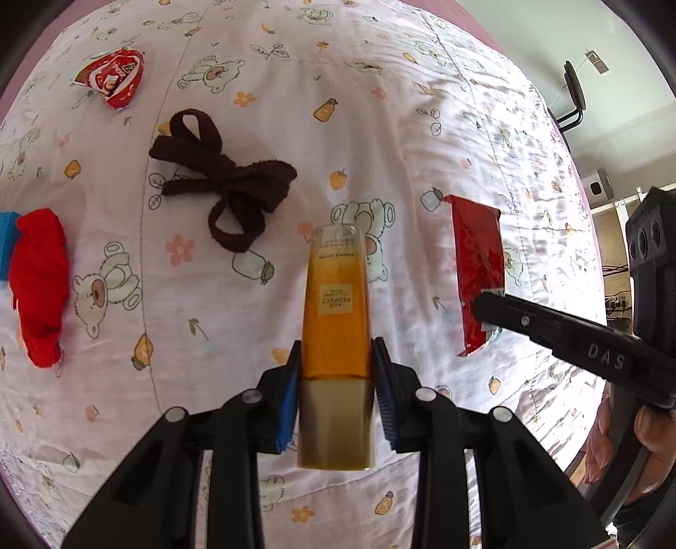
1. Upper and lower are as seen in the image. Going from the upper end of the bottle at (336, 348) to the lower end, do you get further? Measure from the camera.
Nope
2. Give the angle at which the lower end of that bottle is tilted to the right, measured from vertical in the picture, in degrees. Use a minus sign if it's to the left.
0
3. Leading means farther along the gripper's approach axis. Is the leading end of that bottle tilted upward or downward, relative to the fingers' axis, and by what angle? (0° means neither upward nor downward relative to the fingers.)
Up by 47 degrees
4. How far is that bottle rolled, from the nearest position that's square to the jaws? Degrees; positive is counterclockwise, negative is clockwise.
0
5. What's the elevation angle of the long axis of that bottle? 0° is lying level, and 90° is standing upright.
20 degrees
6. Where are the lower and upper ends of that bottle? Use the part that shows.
(337, 470) and (336, 224)
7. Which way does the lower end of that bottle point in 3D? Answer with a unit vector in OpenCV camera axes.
x=0.01, y=0.87, z=-0.49
